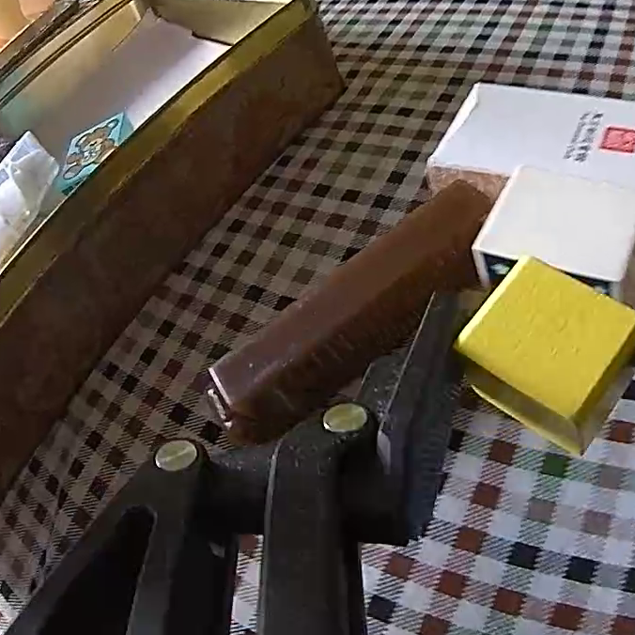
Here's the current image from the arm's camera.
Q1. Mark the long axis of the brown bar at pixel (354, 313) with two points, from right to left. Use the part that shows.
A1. (488, 198) and (223, 427)

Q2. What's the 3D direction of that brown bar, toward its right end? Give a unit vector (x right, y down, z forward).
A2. (0.76, -0.65, -0.01)

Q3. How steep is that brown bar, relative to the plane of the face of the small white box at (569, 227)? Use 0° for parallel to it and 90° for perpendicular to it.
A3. 4 deg

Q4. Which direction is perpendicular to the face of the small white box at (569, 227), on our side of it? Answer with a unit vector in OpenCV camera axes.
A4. (-0.37, -0.55, -0.75)

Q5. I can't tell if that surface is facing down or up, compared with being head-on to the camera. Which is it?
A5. Up

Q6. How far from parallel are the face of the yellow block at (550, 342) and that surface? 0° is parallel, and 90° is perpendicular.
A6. 10 deg

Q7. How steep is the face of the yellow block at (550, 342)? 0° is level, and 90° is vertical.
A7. 8 deg

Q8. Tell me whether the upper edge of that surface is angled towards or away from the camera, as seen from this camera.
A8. Away from the camera

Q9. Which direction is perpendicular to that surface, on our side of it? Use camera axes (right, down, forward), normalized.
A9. (-0.36, -0.40, -0.84)

